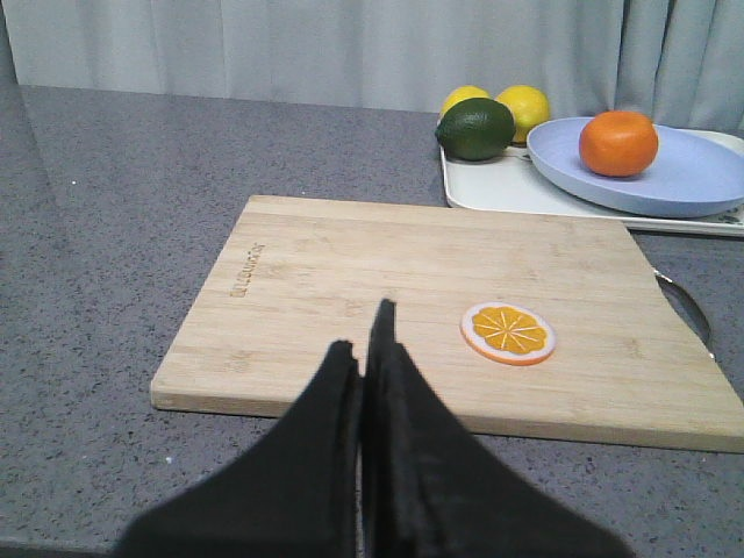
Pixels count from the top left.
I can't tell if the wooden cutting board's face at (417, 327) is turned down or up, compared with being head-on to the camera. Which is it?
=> up
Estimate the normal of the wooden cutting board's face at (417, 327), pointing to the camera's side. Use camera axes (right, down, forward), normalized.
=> x=0.05, y=-0.82, z=-0.57
